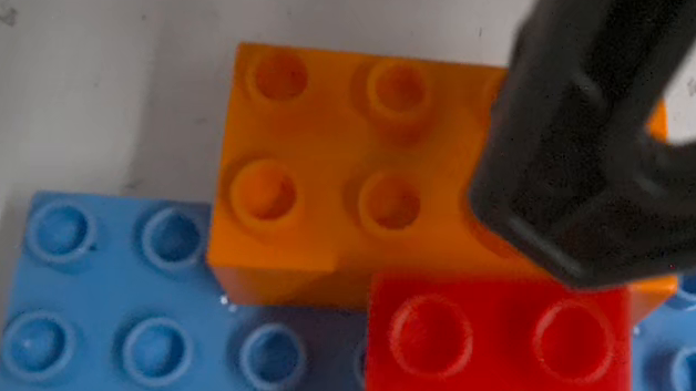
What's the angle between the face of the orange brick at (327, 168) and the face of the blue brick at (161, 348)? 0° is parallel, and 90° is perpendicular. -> 4°
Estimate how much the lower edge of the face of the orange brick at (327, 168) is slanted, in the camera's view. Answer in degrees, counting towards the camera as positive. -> 23
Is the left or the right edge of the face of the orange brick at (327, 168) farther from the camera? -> the left edge
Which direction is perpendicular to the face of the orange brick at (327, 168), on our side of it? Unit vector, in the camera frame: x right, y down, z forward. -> x=-0.12, y=-0.35, z=-0.93
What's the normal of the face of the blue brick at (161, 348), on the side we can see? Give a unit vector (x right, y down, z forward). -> x=-0.06, y=-0.31, z=-0.95
